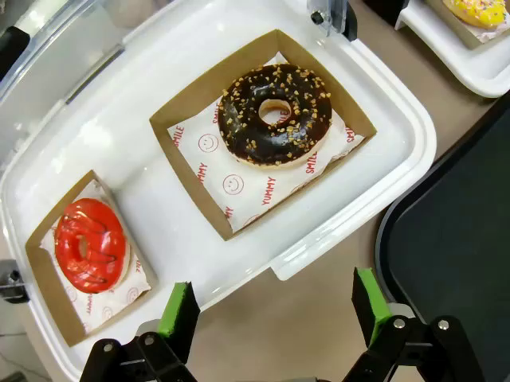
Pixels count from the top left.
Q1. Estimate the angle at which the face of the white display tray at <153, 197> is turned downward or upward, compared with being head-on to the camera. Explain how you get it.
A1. Normal (right, down, forward): x=-0.20, y=-0.15, z=-0.97
Result: up by 9 deg

